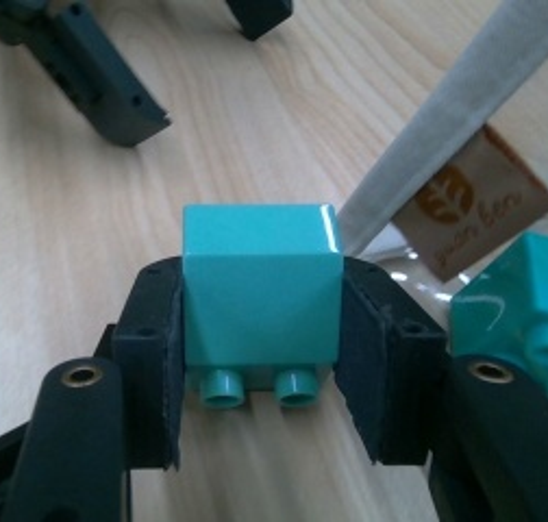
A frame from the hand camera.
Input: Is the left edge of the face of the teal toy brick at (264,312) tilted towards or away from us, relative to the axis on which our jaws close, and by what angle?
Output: away by 1 degree
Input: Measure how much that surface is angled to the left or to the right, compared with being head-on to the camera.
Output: right by 5 degrees
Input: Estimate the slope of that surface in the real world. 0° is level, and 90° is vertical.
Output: 40 degrees
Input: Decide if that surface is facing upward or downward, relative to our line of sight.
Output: down
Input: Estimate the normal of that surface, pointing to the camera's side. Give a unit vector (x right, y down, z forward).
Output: [0.11, 0.10, -0.99]
